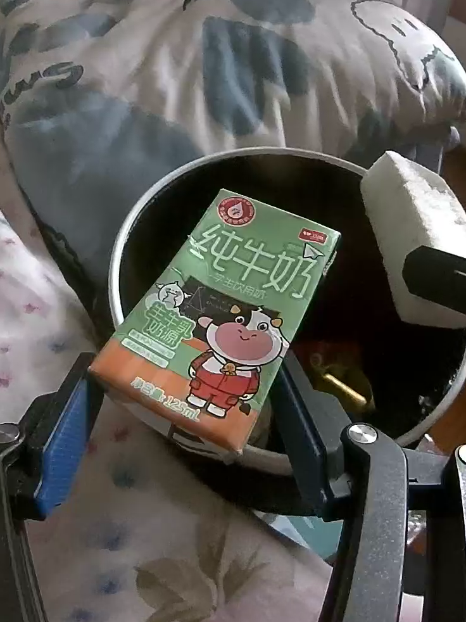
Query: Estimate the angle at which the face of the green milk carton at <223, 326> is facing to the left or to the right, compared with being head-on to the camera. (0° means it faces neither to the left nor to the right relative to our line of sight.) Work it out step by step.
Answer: Normal (right, down, forward): x=0.07, y=-0.52, z=-0.85
Result: 3° to the right
